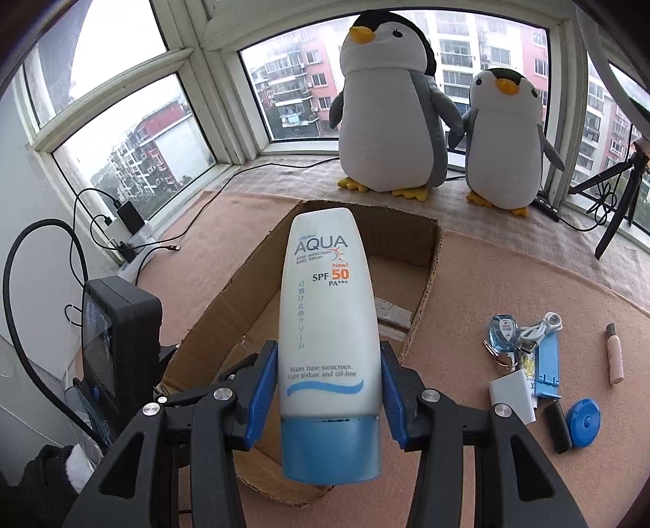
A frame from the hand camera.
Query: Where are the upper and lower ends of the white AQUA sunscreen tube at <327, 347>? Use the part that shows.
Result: <322, 208> and <333, 484>
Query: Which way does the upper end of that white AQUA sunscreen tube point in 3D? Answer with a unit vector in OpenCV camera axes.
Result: (-0.03, -0.85, 0.53)
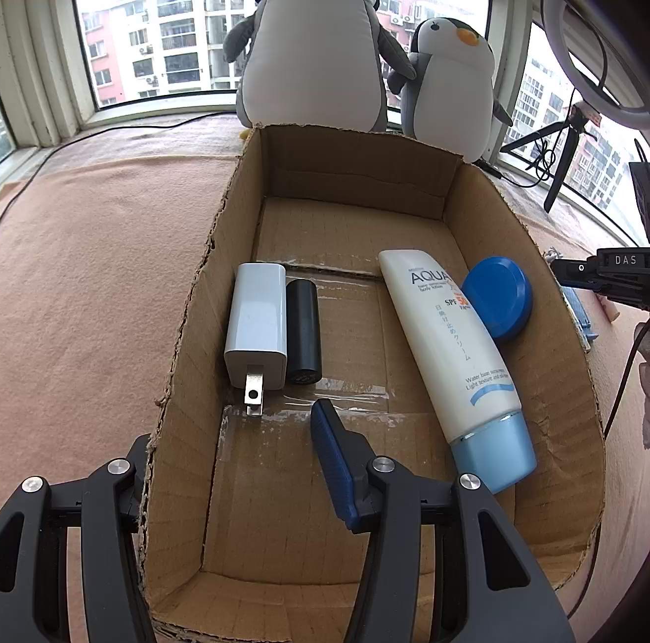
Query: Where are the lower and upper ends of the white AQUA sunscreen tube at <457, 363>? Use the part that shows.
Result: <493, 493> and <398, 241>
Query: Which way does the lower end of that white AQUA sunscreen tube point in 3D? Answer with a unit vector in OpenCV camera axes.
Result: (0.19, 0.79, -0.58)
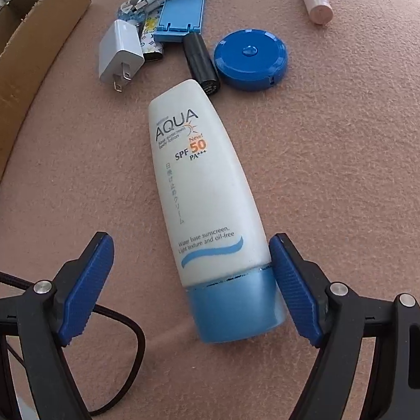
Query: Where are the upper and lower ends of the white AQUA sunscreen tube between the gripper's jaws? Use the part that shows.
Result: <171, 84> and <244, 338>
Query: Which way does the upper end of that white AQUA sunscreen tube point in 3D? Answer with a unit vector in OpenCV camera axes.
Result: (-0.27, -0.92, 0.28)
